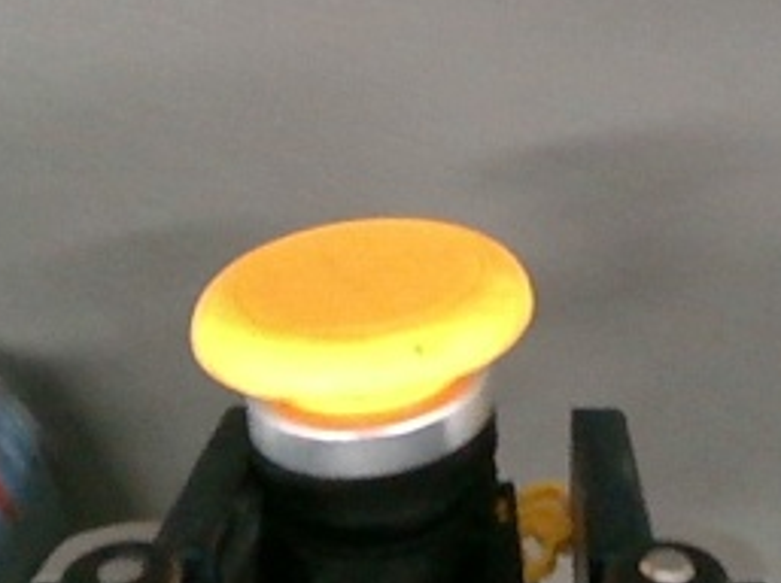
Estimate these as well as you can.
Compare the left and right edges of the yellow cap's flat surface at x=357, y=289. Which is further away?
The left edge
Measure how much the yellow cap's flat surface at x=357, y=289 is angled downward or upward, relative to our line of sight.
64° upward
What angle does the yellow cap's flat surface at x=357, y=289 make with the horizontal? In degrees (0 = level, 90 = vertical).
88°
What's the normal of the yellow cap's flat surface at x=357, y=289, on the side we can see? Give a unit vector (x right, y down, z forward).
[-0.10, -0.89, -0.44]
